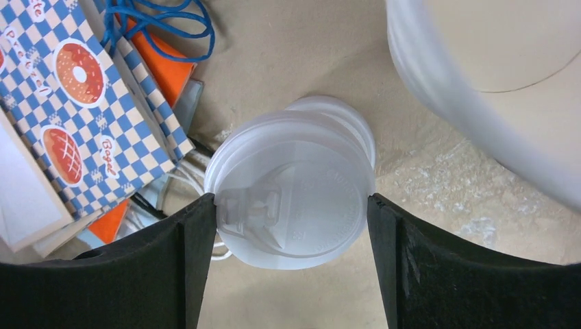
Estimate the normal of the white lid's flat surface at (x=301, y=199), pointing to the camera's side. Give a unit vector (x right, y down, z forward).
x=0.00, y=0.37, z=-0.93
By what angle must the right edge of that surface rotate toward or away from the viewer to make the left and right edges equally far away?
Turn it 2° toward the viewer.
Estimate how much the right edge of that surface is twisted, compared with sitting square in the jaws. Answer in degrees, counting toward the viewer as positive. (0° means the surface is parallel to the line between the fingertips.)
-1
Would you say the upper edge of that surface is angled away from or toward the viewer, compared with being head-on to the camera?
Toward.
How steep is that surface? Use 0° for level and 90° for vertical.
15°.
